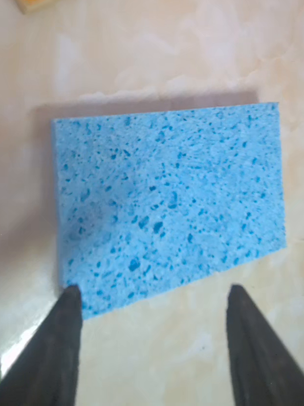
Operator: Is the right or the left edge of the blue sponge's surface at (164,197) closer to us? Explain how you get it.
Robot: Normal (right, down, forward): [0.44, 0.18, -0.88]
Result: left
